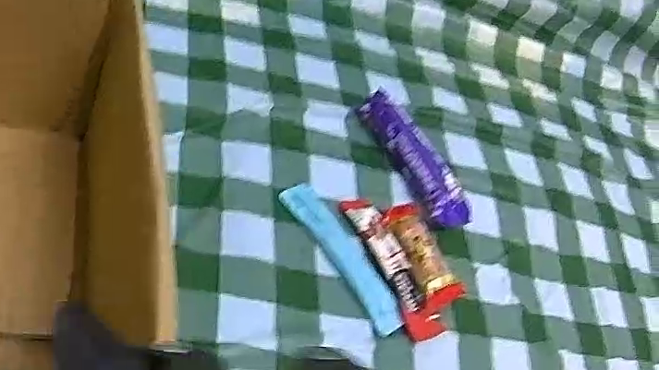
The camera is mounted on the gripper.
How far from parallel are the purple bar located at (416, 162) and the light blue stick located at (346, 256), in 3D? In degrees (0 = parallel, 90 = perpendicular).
7°
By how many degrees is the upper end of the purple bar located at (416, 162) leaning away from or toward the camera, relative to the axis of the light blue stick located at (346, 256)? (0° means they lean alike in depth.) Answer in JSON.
{"direction": "away", "degrees": 4}
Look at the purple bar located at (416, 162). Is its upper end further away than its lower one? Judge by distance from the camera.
yes
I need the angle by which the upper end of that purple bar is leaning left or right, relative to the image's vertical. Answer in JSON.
{"direction": "left", "degrees": 35}
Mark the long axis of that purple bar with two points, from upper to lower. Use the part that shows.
(368, 96) and (461, 229)
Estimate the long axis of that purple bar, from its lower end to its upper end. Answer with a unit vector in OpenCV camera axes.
[-0.49, -0.73, 0.47]
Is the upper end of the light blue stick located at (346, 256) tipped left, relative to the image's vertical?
yes
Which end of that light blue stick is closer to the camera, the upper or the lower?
the lower end
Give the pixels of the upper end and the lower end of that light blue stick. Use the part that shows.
(292, 182) and (397, 331)
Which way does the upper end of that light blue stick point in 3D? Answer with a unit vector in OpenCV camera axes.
[-0.59, -0.69, 0.41]
